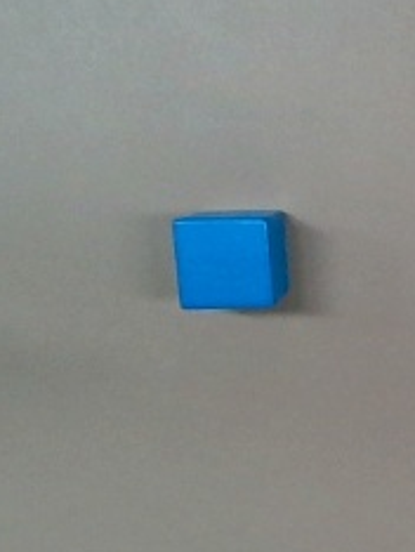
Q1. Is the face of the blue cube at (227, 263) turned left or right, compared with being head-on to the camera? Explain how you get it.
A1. Normal (right, down, forward): (-0.23, 0.11, -0.97)
Result: left

